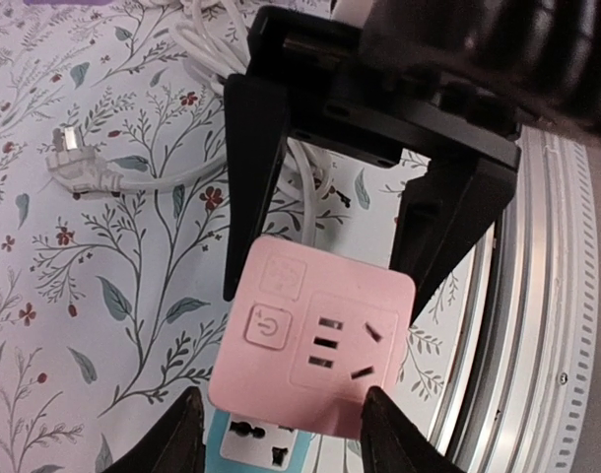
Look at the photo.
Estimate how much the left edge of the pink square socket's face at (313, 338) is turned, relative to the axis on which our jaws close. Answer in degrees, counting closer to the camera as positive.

5

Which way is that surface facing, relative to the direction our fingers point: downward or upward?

upward

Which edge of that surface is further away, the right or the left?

the right edge

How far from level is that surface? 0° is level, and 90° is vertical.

2°

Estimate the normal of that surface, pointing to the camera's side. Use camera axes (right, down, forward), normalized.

[0.14, -0.29, -0.95]

